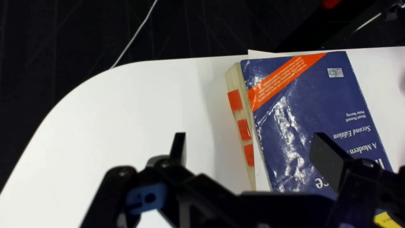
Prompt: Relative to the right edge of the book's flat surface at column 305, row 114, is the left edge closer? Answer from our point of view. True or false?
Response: true

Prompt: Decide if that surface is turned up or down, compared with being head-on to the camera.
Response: up

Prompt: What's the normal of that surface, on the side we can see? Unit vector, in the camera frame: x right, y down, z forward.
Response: (0.24, -0.24, -0.94)

